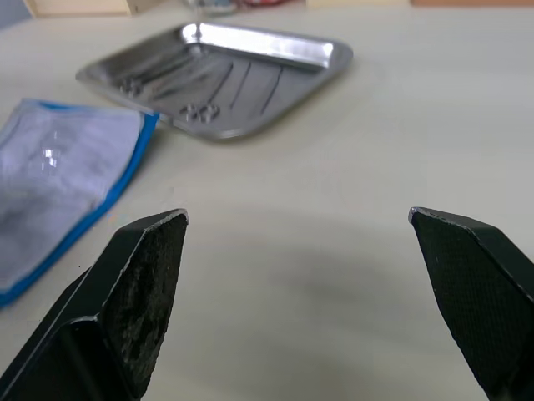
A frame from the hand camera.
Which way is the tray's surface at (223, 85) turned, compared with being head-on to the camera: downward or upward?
upward
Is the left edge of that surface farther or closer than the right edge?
farther
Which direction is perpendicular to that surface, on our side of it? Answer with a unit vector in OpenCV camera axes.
x=-0.14, y=-0.72, z=-0.68
